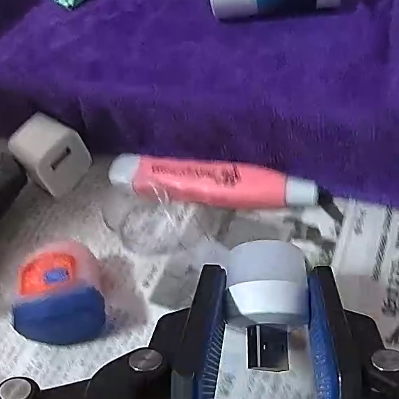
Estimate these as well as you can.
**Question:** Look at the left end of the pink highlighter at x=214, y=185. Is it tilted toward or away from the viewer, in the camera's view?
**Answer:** Away from the viewer

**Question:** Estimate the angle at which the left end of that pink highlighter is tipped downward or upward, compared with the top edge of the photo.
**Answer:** 7° upward

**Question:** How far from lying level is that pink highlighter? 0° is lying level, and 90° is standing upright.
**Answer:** 2°

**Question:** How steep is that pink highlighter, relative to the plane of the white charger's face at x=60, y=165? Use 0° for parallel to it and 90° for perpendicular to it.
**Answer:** 66°

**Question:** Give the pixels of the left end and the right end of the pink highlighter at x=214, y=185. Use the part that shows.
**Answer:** x=109, y=171 and x=320, y=198

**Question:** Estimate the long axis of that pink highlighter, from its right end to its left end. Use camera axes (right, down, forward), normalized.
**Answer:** [-0.94, -0.13, 0.33]

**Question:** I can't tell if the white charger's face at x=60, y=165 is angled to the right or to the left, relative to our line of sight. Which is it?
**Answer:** To the right

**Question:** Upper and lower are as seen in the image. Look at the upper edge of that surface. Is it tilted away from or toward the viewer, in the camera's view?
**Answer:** Toward the viewer

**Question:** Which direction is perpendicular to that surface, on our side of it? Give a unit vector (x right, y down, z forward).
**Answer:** [0.73, 0.39, -0.57]

